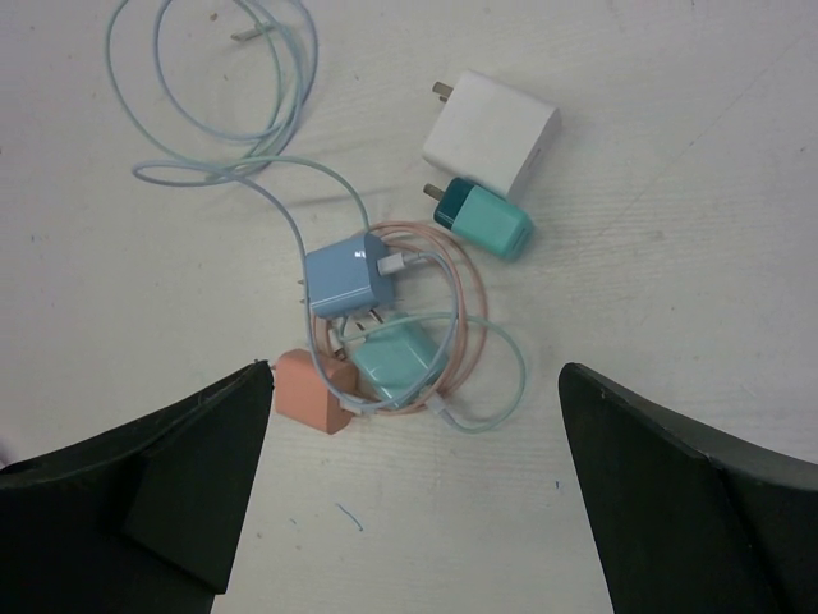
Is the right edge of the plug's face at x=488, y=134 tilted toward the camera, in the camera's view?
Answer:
Yes.
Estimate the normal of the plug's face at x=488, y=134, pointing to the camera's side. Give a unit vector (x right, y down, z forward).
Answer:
x=-0.33, y=-0.04, z=-0.94
